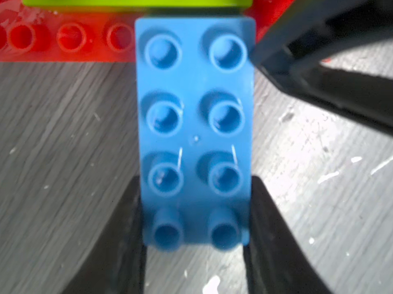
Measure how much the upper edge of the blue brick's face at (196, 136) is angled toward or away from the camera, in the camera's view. toward by 21 degrees
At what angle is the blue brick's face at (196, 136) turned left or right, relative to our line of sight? right by 3 degrees
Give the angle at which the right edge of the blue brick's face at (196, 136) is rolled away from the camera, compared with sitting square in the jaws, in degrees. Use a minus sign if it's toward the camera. 2
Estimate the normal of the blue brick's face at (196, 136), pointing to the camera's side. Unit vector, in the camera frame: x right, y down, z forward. x=0.05, y=0.39, z=-0.92
